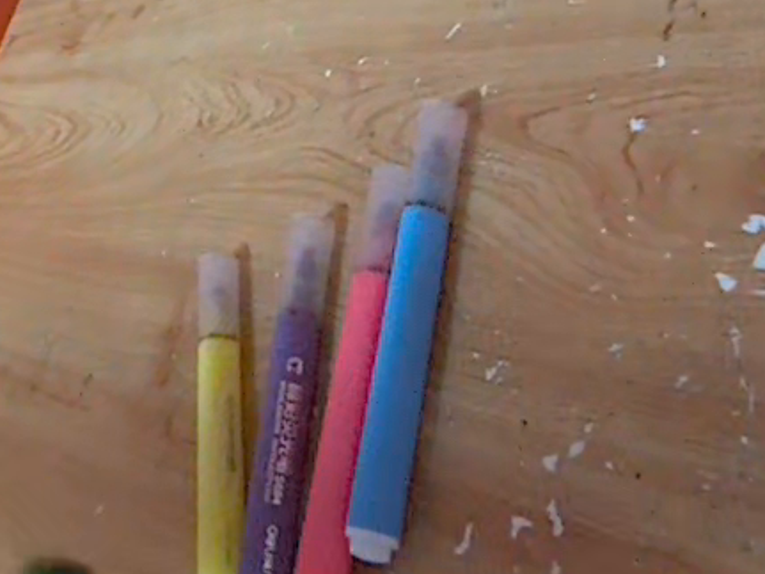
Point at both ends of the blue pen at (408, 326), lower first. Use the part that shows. (368, 563) and (446, 101)
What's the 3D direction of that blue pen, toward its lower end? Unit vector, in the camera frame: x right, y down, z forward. [-0.19, 0.92, -0.34]
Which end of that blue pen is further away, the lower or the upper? Upper
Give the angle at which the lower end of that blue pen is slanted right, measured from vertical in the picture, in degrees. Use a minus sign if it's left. -10
